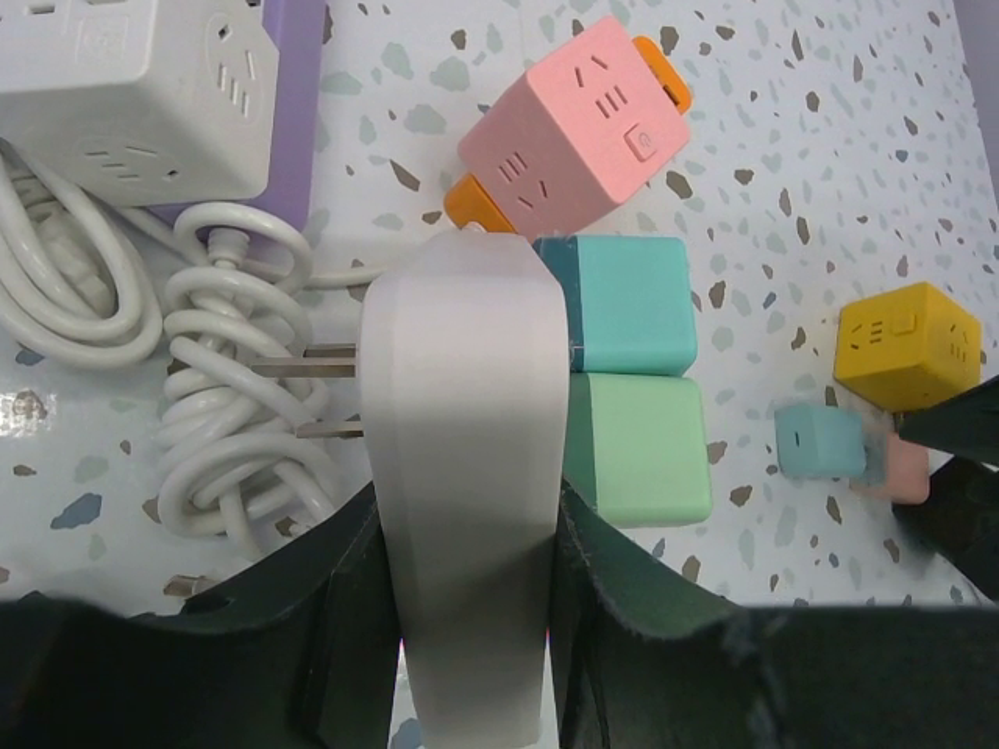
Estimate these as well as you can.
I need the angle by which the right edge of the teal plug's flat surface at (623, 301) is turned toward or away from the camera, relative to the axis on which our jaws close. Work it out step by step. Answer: Normal (right, down, forward): [0.06, -0.29, -0.96]
Line between the fingertips: [1.00, 0.00, 0.00]
Result: 3° away
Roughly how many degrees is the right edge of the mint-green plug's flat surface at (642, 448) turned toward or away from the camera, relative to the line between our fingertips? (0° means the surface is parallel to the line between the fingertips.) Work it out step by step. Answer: Normal (right, down, forward): [0.12, -0.29, -0.95]
Line between the fingertips: [1.00, 0.00, 0.00]
Result: 7° away
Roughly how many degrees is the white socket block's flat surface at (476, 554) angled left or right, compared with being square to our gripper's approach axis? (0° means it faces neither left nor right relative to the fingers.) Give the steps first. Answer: Normal (right, down, forward): [0.04, 0.55, -0.83]
Fingers: [0.00, -0.74, 0.67]
Result: 3° right
